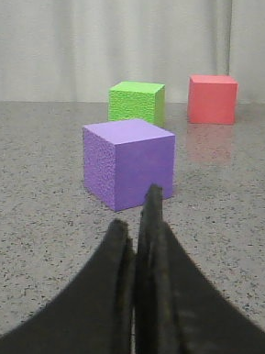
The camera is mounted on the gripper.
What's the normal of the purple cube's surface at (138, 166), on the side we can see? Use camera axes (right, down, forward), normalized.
(0.51, 0.34, -0.79)
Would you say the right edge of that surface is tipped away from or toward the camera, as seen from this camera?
Away.
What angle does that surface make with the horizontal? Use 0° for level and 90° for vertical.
90 degrees.
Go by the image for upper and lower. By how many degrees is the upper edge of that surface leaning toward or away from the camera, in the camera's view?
22 degrees toward.
